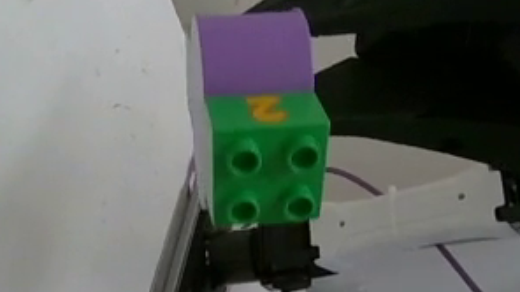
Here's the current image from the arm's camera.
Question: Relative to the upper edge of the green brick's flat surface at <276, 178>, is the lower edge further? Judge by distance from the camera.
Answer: Yes.

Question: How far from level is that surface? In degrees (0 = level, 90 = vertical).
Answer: 68 degrees.

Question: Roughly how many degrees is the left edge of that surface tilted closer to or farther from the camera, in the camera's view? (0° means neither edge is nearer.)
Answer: 16 degrees closer.

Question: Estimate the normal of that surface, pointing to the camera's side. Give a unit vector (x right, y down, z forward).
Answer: x=0.22, y=0.40, z=-0.89

